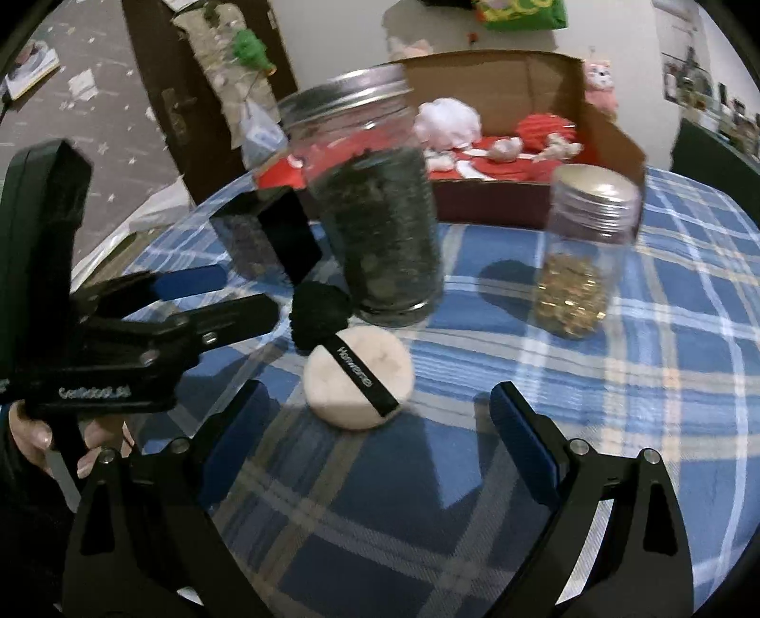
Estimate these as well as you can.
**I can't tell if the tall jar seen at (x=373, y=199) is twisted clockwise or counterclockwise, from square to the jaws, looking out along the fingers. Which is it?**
counterclockwise

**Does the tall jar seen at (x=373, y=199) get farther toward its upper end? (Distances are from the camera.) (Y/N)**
N

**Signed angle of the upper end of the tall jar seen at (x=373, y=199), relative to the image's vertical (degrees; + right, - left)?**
-16

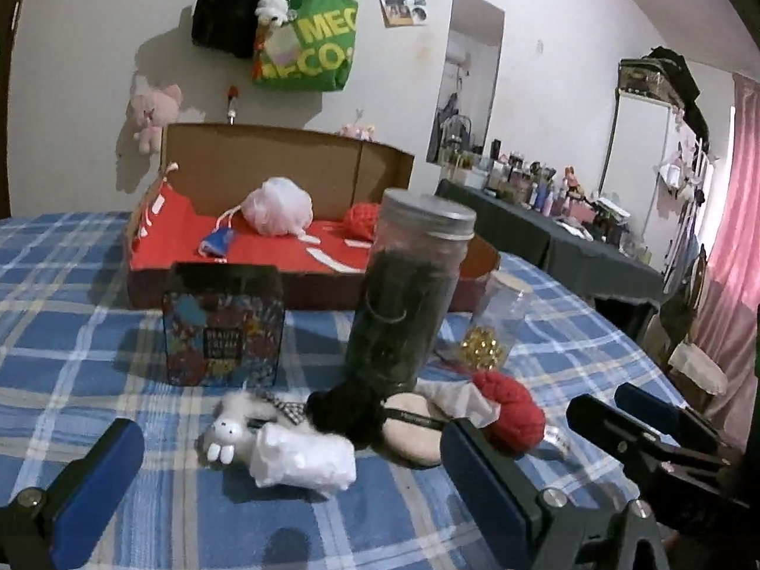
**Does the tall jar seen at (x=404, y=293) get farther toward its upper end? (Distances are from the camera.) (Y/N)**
N

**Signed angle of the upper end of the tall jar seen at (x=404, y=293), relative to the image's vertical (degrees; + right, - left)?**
17

